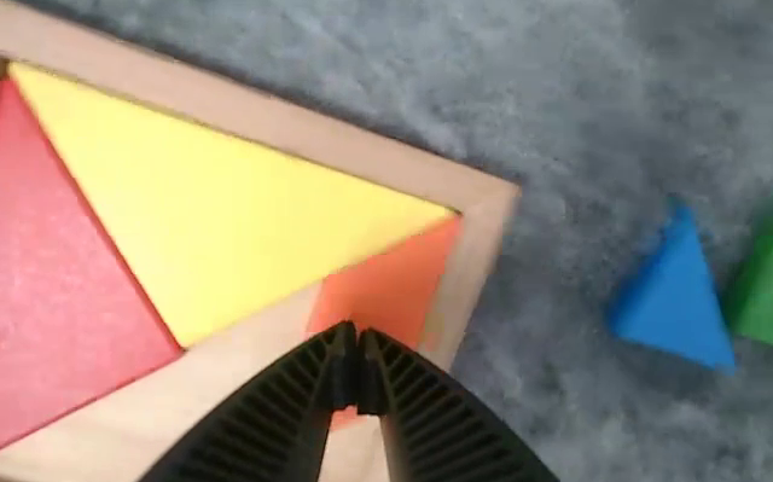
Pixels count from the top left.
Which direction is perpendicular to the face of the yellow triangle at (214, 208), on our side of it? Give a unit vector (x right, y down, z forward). [0.05, 0.20, -0.98]
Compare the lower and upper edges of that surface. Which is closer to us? upper
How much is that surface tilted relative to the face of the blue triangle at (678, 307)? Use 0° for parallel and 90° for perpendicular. 3 degrees
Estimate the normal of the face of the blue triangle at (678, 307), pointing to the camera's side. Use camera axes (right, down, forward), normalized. [0.04, 0.25, -0.97]
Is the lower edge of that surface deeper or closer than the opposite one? deeper
